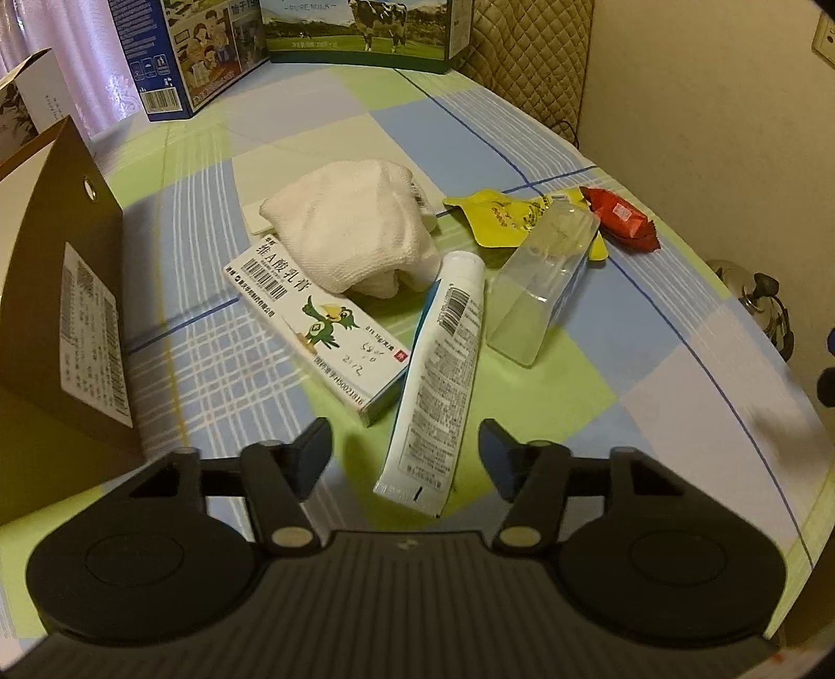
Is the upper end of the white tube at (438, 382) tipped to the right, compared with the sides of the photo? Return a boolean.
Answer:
true
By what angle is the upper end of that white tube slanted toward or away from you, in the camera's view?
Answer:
away by 27°
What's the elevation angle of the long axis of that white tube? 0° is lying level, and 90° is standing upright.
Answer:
0°
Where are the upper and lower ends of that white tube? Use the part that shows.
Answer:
(465, 252) and (408, 510)
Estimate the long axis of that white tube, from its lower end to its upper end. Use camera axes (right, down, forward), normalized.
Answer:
x=0.22, y=-0.85, z=0.48
